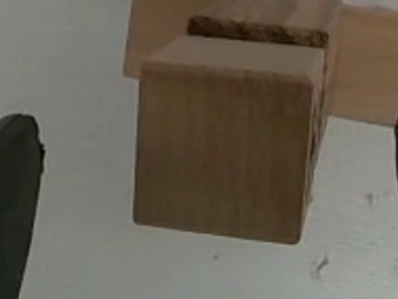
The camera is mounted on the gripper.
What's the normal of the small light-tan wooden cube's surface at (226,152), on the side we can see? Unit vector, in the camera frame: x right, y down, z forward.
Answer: [-0.12, 0.34, -0.93]
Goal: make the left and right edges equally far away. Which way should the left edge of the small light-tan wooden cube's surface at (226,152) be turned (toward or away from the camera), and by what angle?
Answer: Turn it 5° toward the camera.
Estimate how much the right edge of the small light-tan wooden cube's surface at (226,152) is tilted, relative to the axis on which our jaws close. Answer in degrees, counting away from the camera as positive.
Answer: -3
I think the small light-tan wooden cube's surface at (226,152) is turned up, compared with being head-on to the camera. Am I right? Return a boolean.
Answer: False
